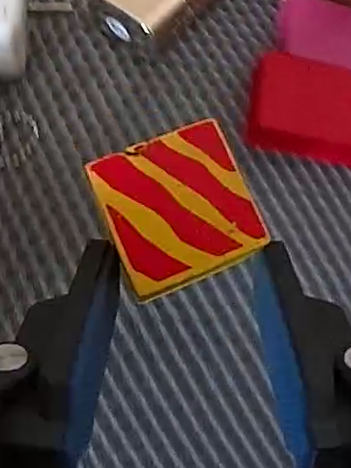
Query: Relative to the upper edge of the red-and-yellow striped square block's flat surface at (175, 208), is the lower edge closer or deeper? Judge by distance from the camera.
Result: Closer.
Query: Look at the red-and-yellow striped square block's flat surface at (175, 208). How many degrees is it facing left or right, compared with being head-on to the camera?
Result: 4° right.
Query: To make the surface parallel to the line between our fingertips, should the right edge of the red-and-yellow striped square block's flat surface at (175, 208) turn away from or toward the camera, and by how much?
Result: Turn it 4° toward the camera.
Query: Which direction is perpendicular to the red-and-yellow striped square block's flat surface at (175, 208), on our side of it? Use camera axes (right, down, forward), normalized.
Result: (0.07, -0.30, -0.95)
